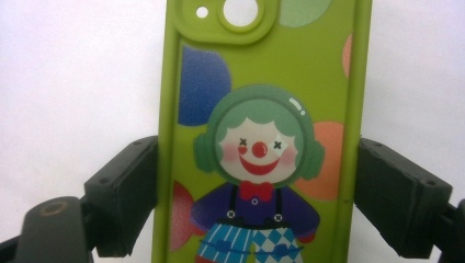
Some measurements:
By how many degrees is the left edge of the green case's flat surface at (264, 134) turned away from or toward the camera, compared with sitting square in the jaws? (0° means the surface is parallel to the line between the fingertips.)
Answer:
away by 2°
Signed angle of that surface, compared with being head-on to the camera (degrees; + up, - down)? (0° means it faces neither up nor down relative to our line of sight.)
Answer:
-4
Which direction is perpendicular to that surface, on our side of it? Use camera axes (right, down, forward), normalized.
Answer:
[-0.03, 0.06, -1.00]
